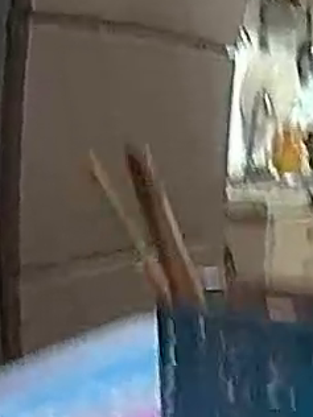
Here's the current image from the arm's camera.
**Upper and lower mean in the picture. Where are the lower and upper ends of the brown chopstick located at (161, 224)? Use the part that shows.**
(192, 303) and (133, 145)

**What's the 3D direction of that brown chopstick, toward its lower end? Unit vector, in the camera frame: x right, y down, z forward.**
(0.33, 0.85, 0.41)

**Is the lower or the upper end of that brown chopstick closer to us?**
the upper end

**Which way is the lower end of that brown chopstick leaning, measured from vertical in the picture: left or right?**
right

